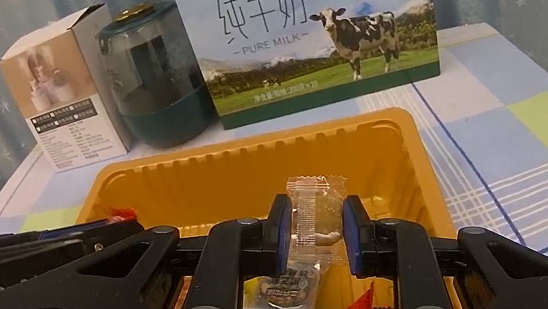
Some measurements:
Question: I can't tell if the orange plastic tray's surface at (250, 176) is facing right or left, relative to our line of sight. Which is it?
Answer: Left

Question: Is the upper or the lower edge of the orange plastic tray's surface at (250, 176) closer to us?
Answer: Upper

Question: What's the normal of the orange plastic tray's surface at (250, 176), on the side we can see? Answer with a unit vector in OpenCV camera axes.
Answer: (-0.12, 0.48, -0.87)

